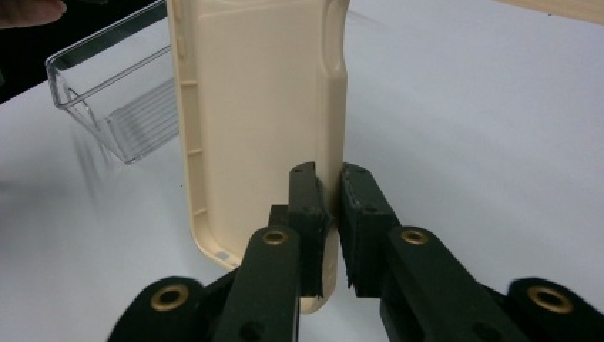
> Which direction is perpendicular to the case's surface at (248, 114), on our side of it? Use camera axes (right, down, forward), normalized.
(-0.54, 0.26, -0.80)
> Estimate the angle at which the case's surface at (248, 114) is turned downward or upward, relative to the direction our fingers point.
0 degrees
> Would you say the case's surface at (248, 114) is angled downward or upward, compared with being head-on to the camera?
downward
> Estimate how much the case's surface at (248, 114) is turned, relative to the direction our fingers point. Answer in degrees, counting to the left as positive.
33
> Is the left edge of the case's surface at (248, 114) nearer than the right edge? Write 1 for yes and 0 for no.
0
